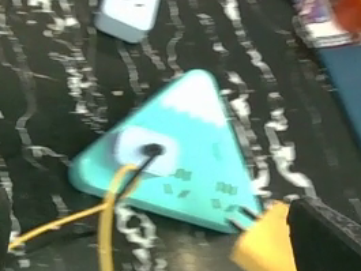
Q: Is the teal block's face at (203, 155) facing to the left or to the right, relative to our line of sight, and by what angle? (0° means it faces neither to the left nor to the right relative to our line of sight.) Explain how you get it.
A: Normal (right, down, forward): x=0.40, y=-0.18, z=-0.90
Result: 27° to the right
